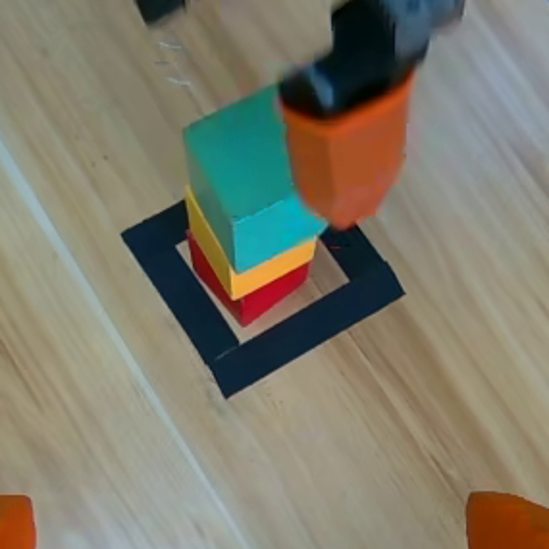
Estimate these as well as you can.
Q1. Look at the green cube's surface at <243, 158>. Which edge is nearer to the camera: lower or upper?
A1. The lower edge.

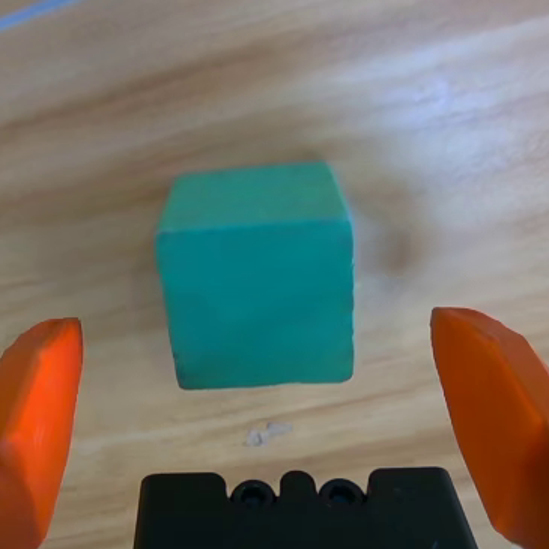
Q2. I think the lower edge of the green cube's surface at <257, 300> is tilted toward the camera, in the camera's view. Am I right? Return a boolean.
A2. False

